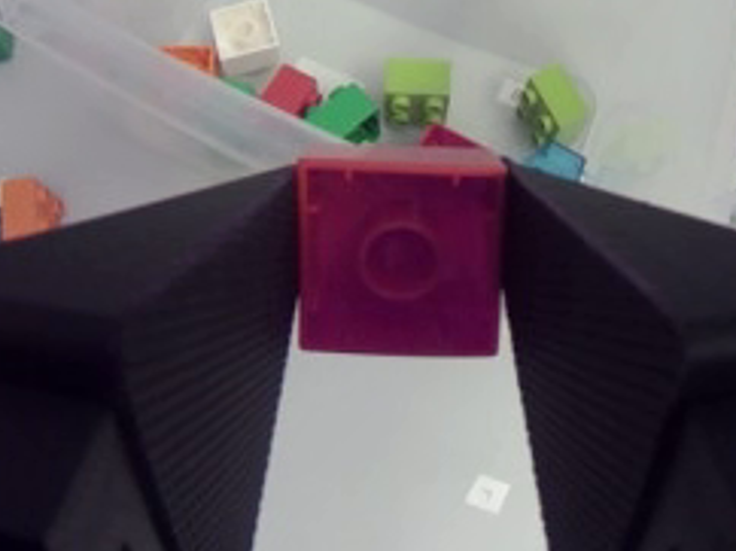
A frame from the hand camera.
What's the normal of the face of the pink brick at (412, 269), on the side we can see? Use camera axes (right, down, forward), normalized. x=-0.07, y=0.43, z=-0.90
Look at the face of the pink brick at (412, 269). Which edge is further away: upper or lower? lower
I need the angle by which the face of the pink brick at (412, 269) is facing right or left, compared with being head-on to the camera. 0 degrees
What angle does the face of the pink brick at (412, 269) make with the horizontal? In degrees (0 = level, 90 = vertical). 39 degrees
